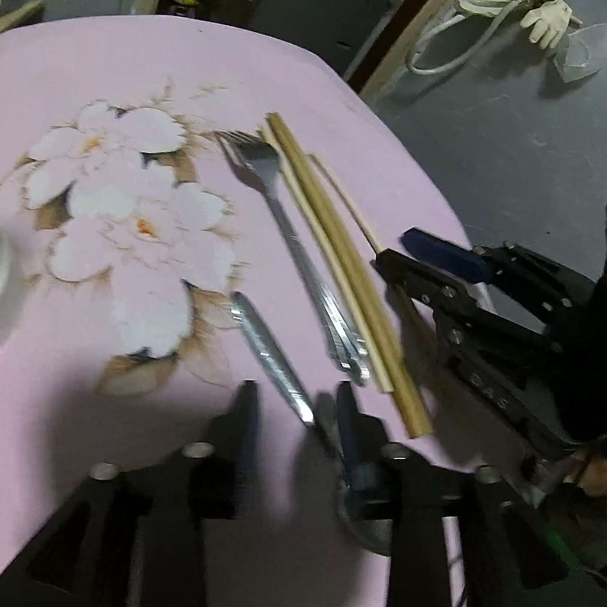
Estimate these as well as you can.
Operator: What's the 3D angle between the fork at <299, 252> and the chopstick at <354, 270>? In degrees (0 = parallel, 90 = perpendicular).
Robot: 7 degrees.
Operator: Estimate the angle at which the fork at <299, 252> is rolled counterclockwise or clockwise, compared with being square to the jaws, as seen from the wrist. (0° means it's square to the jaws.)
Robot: CCW by 27 degrees.
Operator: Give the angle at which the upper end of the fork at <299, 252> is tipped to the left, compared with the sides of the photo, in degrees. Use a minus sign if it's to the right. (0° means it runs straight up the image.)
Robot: 27
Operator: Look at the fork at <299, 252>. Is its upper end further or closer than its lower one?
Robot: Further.
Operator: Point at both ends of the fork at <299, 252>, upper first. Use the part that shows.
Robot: <231, 123> and <363, 385>
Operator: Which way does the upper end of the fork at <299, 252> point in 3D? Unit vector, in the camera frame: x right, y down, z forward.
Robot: [-0.42, -0.89, 0.17]
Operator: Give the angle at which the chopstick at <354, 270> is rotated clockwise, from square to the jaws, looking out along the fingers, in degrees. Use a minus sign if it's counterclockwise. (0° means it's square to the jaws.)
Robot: -24
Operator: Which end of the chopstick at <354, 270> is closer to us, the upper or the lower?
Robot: Lower.
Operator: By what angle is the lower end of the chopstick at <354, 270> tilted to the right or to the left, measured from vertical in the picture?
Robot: Right by 25 degrees.
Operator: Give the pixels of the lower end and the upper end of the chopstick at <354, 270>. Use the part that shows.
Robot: <422, 435> and <271, 113>
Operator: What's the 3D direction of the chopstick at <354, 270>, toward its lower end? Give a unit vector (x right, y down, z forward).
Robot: [0.36, 0.89, -0.27]
